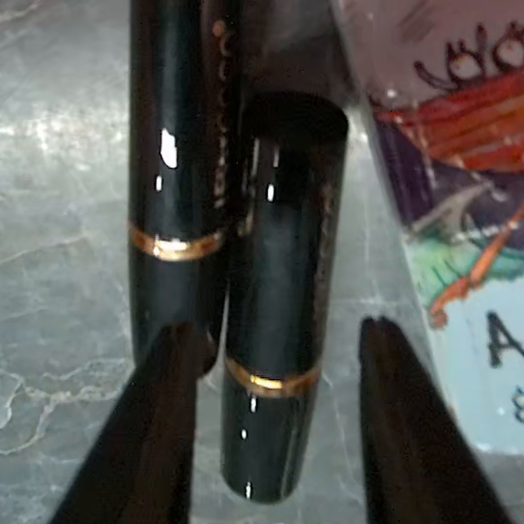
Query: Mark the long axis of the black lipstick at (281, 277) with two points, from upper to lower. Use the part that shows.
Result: (304, 93) and (253, 500)
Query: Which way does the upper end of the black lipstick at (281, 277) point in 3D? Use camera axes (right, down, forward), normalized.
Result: [0.10, -0.79, -0.61]
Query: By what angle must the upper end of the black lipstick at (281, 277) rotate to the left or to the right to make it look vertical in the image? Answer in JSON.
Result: {"turn": "left", "degrees": 7}
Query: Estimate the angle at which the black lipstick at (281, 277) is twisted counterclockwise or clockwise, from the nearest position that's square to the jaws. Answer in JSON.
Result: {"direction": "CW", "degrees": 6}
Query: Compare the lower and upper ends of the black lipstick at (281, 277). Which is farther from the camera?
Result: lower
